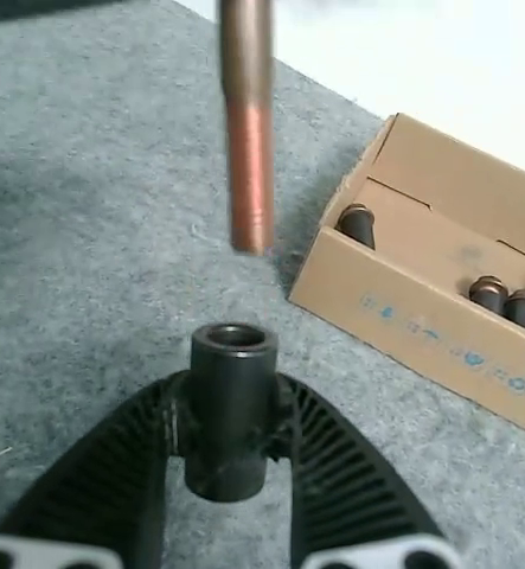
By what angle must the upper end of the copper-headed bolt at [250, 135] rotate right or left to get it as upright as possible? turn it 21 deg right
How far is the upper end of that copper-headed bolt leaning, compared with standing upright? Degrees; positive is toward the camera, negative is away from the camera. -29
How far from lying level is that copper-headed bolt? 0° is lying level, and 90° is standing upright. 56 deg
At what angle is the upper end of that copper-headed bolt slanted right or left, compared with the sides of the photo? 2 deg left
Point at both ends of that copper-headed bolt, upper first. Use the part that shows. [244, 0] and [254, 254]
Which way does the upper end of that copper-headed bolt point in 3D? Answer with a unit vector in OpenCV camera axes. x=-0.04, y=-0.96, z=-0.28
